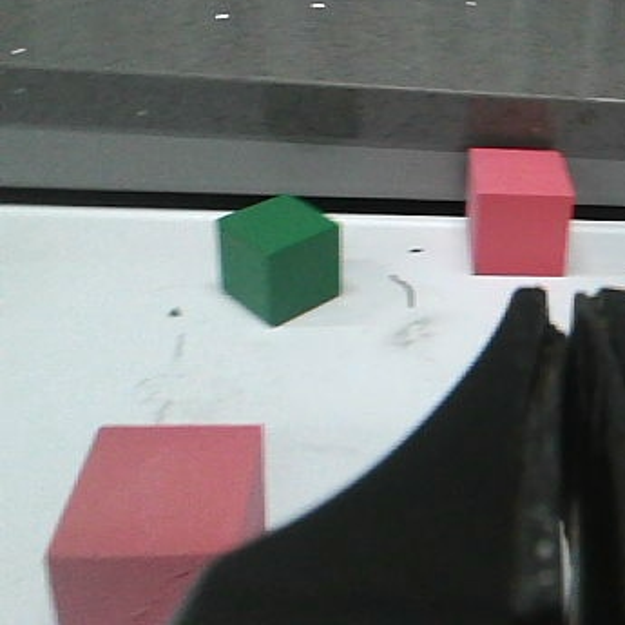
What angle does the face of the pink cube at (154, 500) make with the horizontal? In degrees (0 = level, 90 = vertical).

3 degrees

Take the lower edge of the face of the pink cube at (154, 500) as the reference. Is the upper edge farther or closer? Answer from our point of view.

Farther

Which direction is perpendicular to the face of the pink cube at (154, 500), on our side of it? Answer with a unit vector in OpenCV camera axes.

x=0.00, y=-0.82, z=-0.58

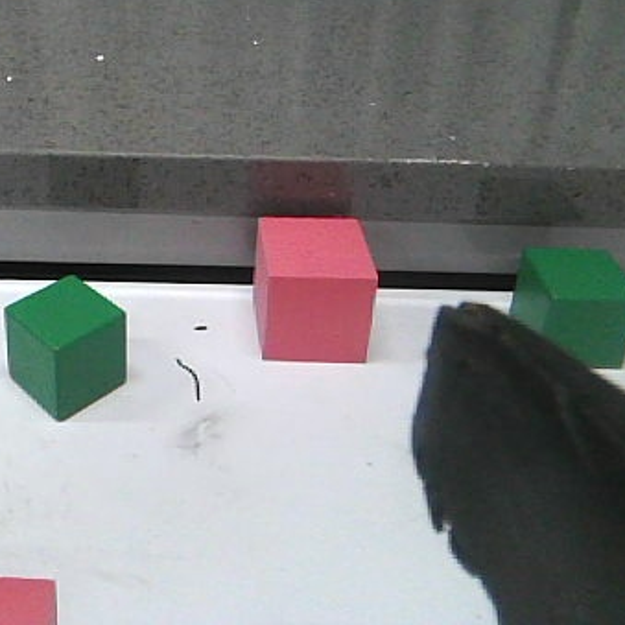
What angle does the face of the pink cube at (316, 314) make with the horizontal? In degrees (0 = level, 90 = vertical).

90 degrees

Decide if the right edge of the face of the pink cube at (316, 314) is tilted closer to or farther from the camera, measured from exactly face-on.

Farther

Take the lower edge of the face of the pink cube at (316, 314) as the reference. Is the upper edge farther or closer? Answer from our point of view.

Closer

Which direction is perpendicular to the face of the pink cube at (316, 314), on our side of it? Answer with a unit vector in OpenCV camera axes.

x=0.11, y=0.63, z=-0.77

